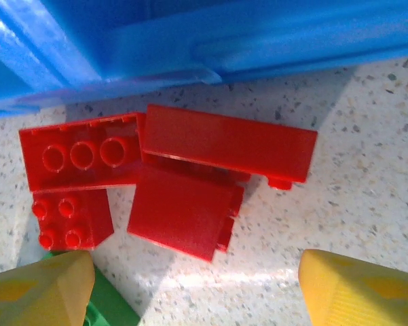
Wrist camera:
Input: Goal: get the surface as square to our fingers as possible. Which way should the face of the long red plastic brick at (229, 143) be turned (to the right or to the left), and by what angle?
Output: turn it to the right by 13 degrees
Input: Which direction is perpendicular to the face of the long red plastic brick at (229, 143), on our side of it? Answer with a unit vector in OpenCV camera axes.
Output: (-0.18, 0.12, -0.98)
